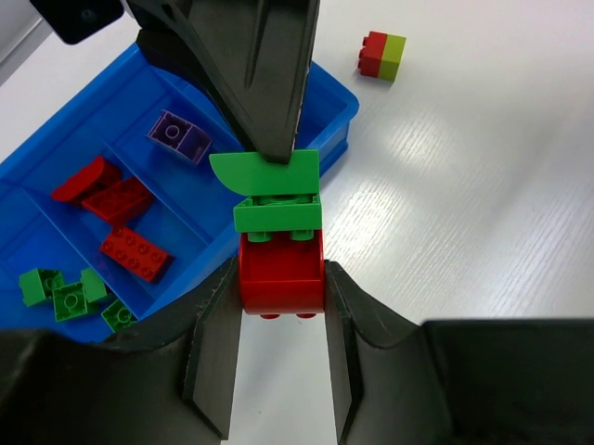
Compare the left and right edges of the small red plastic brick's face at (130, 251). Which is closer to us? right
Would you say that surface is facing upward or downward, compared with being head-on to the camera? up
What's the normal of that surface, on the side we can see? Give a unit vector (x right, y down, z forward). (-0.07, -0.24, -0.97)
